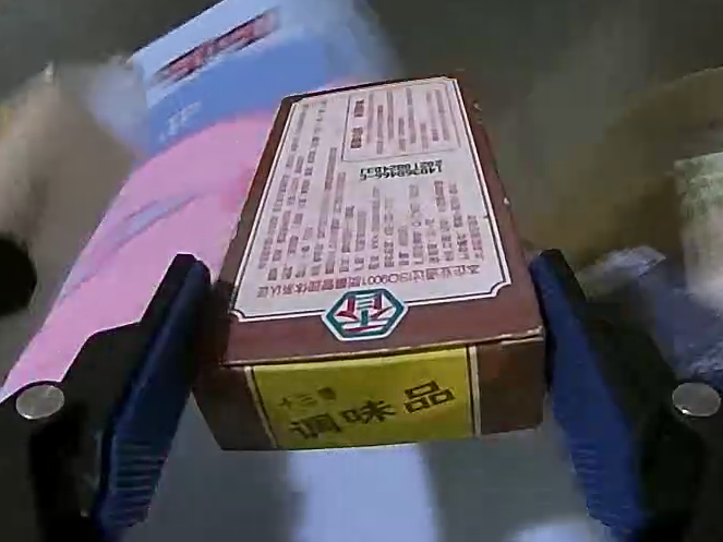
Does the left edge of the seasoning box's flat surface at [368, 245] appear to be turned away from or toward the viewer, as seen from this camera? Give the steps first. Normal (right, down, forward): x=-0.14, y=-0.77, z=-0.63
Result: away from the viewer
